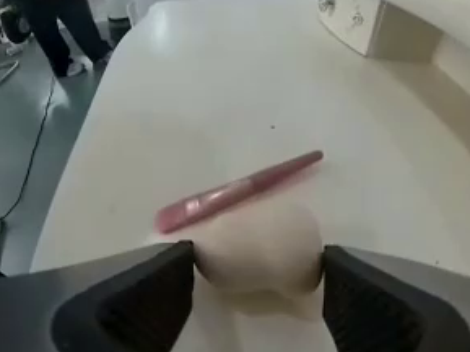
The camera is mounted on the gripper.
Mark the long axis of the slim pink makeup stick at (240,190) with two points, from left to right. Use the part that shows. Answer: (154,226) and (322,153)
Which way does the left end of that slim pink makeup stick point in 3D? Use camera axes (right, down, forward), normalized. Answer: (-0.91, 0.38, -0.15)
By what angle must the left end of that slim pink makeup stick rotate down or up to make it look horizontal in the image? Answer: Turn it 24° up
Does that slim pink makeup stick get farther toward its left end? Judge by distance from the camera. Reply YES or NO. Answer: NO
